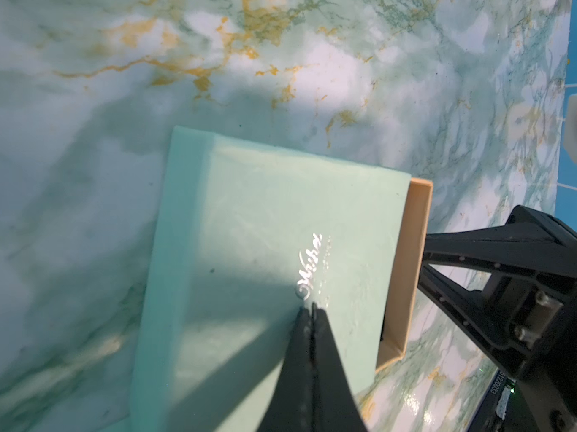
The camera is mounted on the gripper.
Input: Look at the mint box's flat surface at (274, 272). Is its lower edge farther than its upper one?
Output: yes
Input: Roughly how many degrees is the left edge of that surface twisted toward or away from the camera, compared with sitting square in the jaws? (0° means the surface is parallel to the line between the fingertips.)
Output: toward the camera by 36 degrees
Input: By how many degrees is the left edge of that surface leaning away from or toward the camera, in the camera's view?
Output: toward the camera by 35 degrees
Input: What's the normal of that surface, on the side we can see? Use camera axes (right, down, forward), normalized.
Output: (0.56, 0.27, -0.78)
